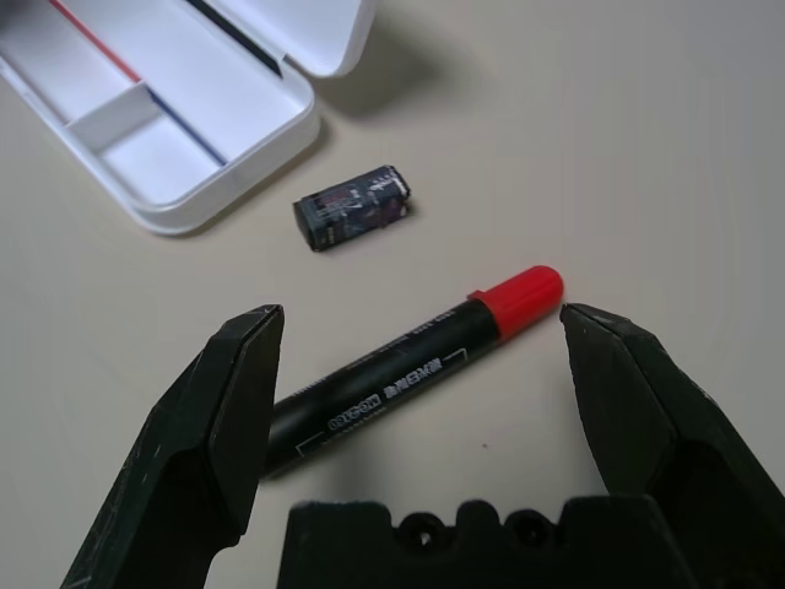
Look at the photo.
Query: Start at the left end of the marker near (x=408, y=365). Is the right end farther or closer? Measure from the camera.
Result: Farther
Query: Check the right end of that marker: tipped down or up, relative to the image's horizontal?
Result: Up
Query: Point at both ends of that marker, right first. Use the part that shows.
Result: (x=560, y=278) and (x=252, y=454)
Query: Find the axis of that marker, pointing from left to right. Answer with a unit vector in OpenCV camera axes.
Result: x=0.86, y=-0.45, z=0.26
